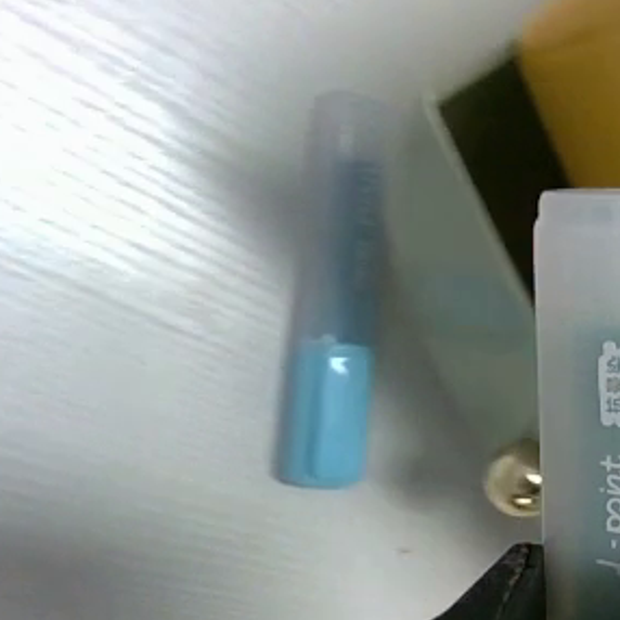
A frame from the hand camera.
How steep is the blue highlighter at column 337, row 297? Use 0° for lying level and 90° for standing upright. 5°
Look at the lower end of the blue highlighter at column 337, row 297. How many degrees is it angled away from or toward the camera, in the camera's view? 7° toward the camera
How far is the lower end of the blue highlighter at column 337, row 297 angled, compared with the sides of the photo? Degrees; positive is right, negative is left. -5
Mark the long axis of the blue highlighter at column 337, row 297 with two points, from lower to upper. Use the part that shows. column 320, row 487 and column 355, row 94
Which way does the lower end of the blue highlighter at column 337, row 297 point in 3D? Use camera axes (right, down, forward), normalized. x=-0.11, y=0.99, z=-0.09
